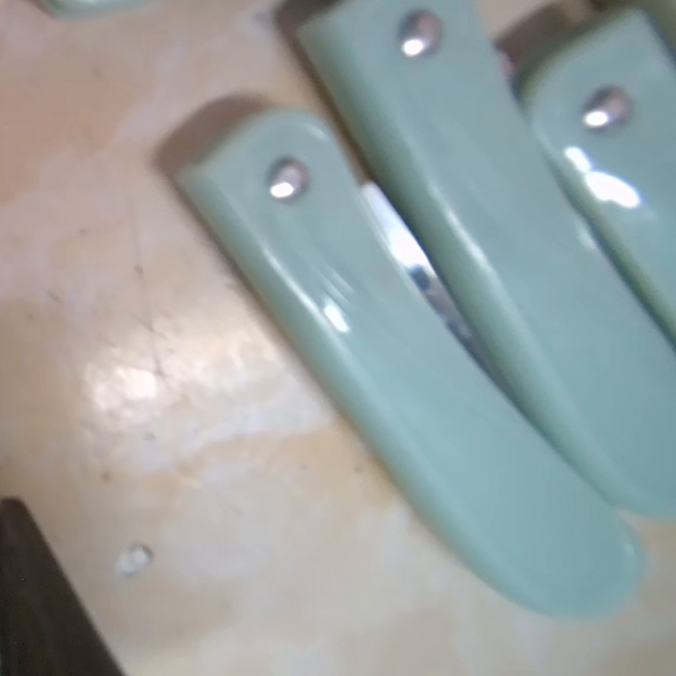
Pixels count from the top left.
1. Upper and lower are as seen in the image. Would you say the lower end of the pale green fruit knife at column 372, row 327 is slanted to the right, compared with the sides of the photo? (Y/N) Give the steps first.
Ends: lower column 574, row 618; upper column 233, row 129
Result: Y
